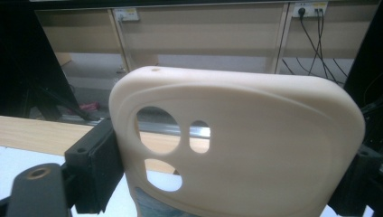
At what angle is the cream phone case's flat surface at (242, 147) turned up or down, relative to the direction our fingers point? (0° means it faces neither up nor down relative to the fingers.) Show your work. Normal (right, down, forward): [-0.23, 0.38, -0.90]
Fingers: [0.00, -0.31, 0.95]
Result: 5° down
